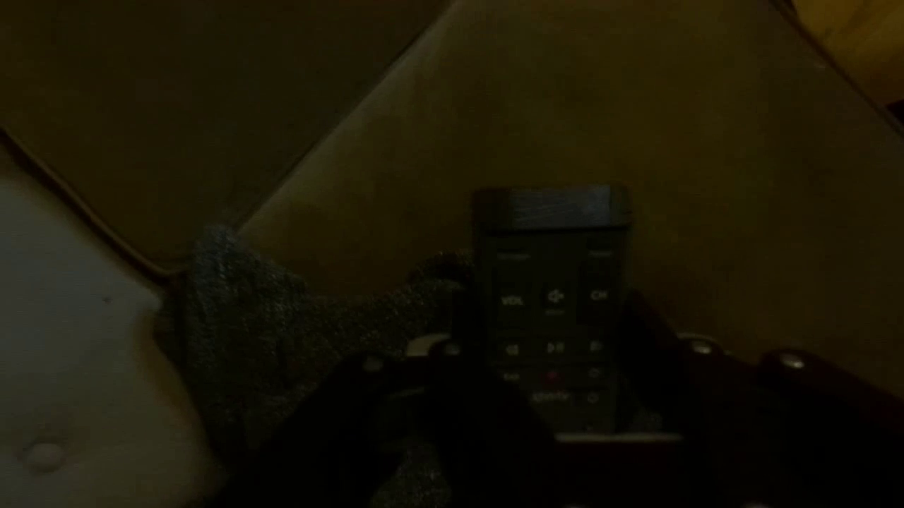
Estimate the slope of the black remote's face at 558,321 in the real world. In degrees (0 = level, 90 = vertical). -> 14°
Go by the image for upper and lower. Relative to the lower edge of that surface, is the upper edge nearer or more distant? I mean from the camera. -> nearer
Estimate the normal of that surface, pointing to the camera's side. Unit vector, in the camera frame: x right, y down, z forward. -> (-0.09, 0.19, -0.98)
